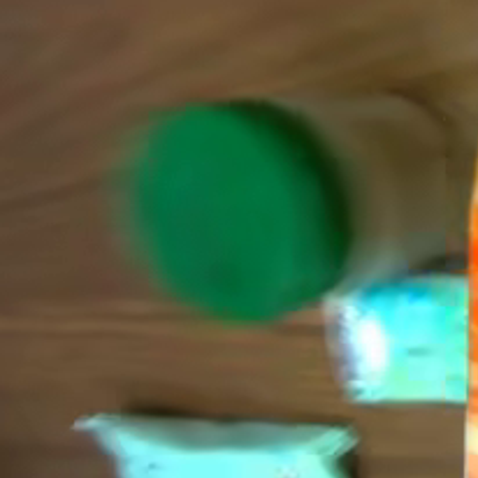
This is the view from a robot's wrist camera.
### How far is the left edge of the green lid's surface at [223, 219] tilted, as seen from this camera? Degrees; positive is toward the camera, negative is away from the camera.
-44

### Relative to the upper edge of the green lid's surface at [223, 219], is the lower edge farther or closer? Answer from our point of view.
Farther.

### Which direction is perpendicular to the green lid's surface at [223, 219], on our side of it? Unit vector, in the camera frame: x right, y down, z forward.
[-0.67, 0.21, -0.72]

